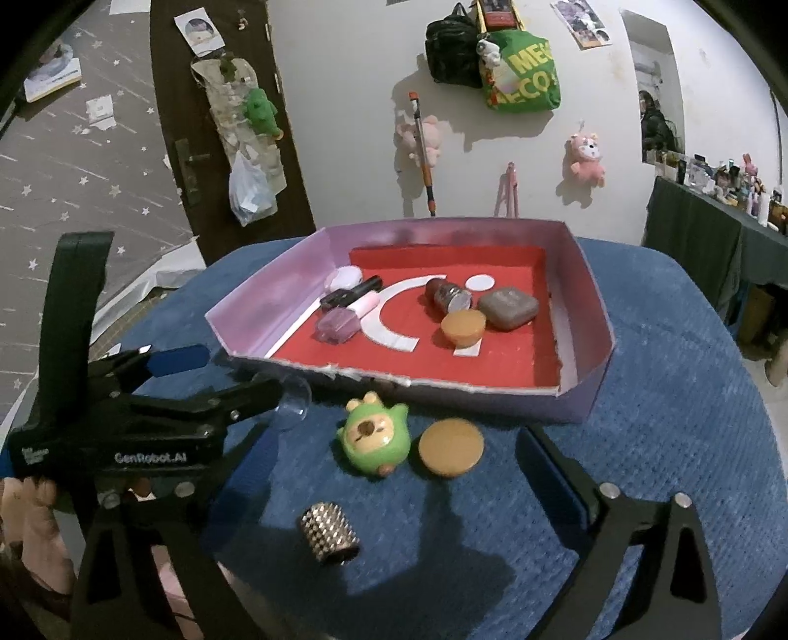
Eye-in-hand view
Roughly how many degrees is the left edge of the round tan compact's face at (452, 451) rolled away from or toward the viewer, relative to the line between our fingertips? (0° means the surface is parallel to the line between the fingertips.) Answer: 10 deg away from the viewer.
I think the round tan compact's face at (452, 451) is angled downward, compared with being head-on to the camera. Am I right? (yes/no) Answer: No.
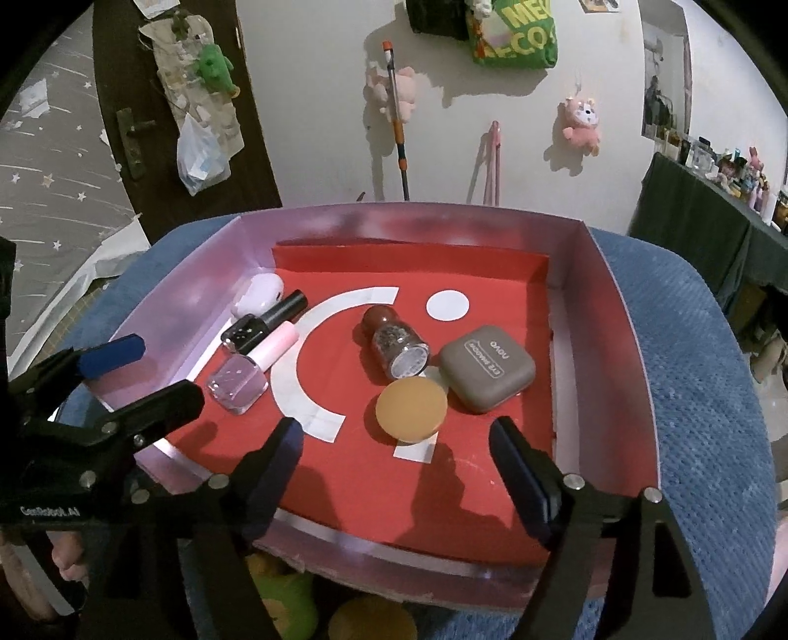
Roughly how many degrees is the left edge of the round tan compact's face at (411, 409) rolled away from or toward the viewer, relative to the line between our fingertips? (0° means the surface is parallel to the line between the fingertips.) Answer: 13 deg away from the viewer.
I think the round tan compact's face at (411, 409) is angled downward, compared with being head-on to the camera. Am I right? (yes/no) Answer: No.
